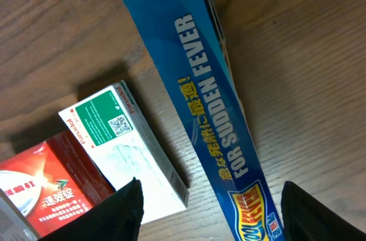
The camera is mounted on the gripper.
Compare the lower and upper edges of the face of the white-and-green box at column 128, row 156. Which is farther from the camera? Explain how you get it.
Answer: Normal (right, down, forward): [-0.14, 0.32, -0.94]
Result: the lower edge
